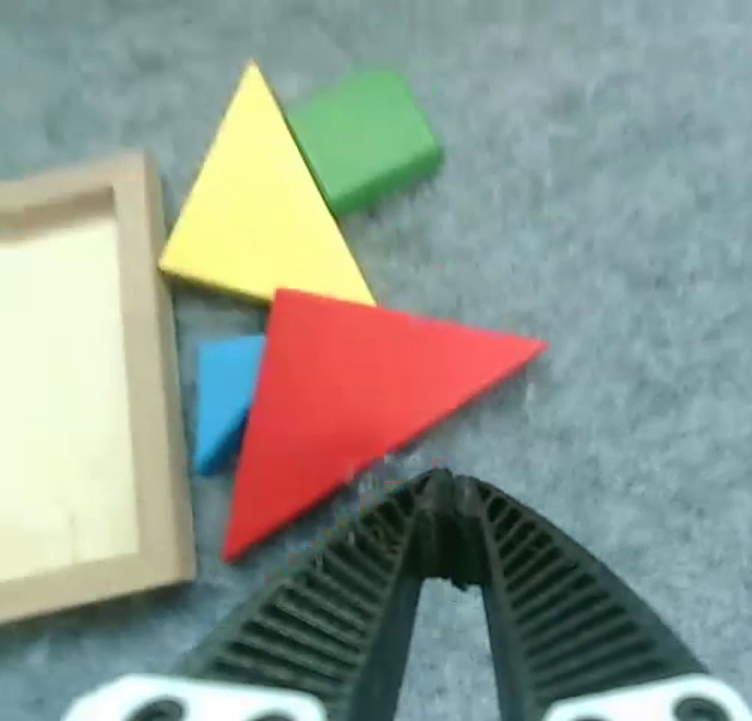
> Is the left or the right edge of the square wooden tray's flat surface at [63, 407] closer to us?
The right edge.
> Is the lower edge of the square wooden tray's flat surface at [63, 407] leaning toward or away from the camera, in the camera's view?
Toward the camera.
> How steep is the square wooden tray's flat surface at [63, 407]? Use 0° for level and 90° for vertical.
0 degrees.
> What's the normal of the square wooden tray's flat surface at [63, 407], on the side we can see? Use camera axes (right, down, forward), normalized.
[-0.24, -0.29, -0.93]
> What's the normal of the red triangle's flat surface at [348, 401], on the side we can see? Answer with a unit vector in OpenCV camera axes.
[-0.13, -0.05, -0.99]
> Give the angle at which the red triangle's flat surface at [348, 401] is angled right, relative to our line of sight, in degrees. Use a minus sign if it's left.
-10
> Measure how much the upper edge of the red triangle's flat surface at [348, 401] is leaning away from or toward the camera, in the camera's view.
0 degrees.
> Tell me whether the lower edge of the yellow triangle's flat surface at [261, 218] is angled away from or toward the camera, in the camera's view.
Toward the camera.
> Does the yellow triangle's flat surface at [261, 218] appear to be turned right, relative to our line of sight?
No.
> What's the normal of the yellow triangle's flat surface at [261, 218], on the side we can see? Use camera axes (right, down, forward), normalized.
[-0.25, -0.29, -0.92]
